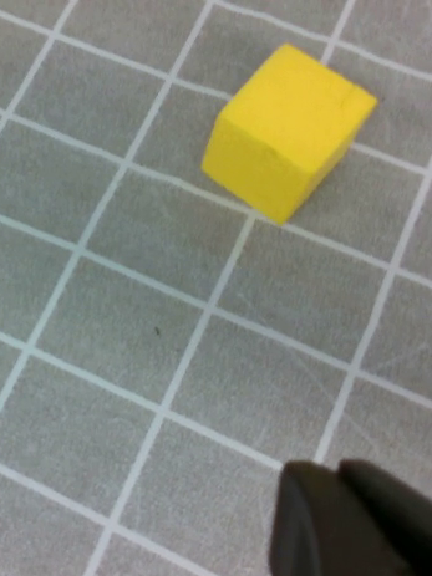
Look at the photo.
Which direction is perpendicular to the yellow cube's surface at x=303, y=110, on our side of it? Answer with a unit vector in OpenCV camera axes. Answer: x=0.17, y=-0.36, z=-0.92
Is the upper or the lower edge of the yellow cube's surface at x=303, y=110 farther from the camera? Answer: the upper edge
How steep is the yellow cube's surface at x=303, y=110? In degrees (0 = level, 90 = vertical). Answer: 0°
